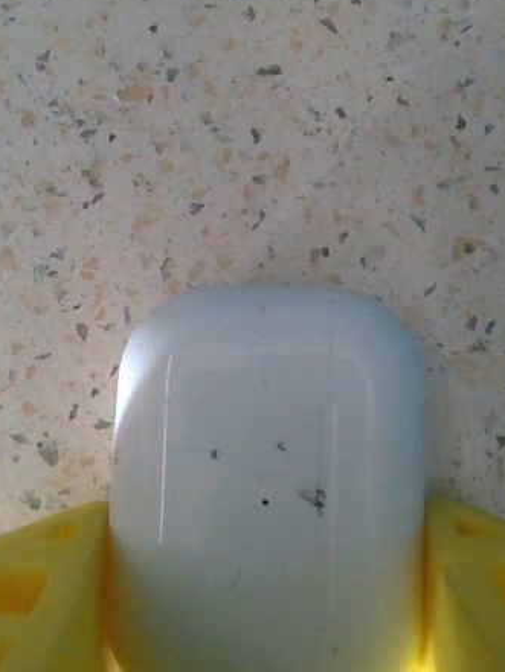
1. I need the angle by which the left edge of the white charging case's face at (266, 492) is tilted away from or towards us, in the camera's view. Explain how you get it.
Normal (right, down, forward): [-0.05, -0.13, -0.99]
Result: 2° away from us
